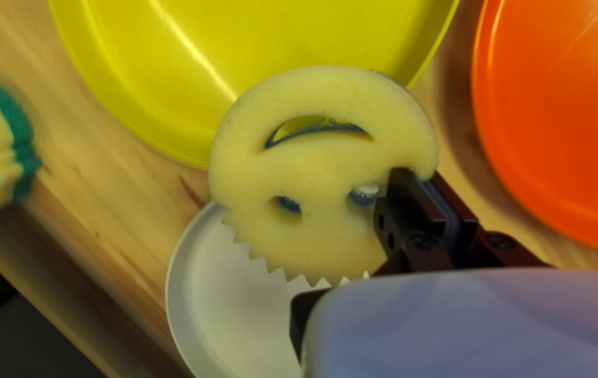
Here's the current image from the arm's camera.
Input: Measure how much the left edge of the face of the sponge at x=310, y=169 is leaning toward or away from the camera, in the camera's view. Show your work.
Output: Normal (right, down, forward): [-0.11, 0.45, -0.88]
Result: 5 deg away
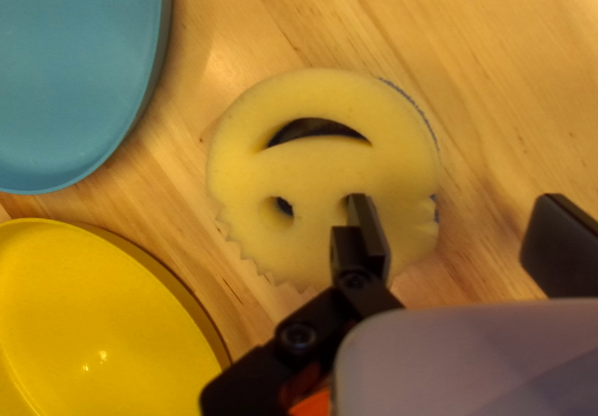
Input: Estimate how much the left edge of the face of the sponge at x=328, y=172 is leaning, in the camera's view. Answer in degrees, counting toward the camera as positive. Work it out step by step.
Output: Normal (right, down, forward): [-0.25, 0.36, -0.90]
Result: -11
